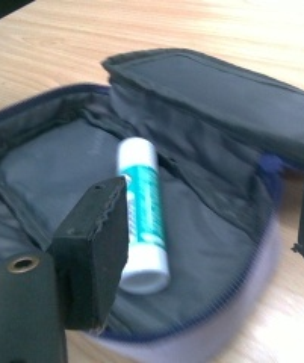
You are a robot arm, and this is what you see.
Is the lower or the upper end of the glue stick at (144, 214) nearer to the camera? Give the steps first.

Ends: lower (151, 292); upper (137, 137)
Axis, upper to lower (right, down, forward): x=0.09, y=0.74, z=-0.67
Result: the lower end

